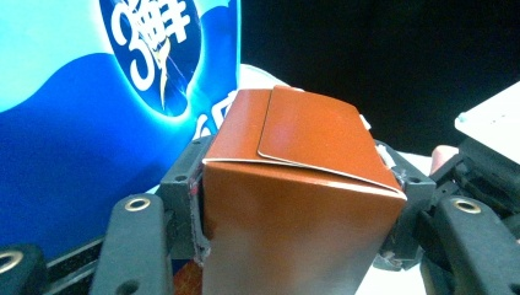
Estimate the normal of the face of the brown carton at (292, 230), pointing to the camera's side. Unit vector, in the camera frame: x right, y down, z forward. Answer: [-0.06, 0.49, -0.87]
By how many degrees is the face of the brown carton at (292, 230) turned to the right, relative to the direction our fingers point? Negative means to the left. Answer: -3
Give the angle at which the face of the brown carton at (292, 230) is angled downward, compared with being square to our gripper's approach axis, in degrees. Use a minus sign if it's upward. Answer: 12
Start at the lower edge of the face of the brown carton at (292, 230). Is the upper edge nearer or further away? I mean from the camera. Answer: Nearer.
